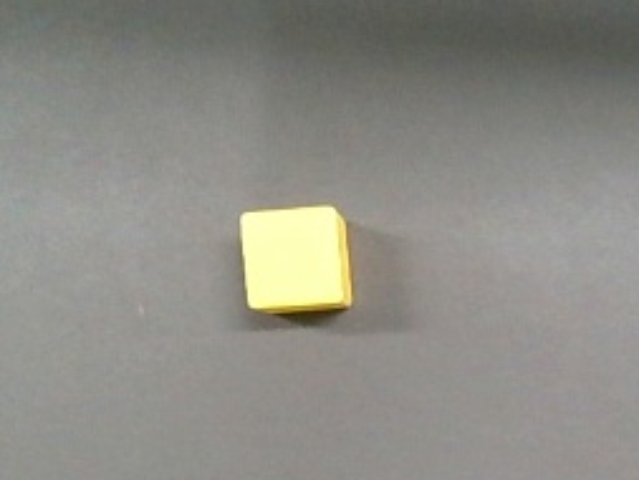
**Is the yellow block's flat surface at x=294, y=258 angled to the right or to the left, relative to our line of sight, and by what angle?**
8 deg left

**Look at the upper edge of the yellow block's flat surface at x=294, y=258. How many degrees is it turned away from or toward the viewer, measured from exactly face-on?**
6 deg away

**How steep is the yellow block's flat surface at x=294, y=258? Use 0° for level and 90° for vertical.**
2 deg

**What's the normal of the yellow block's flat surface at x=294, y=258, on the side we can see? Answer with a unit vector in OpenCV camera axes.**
[-0.11, -0.12, -0.99]

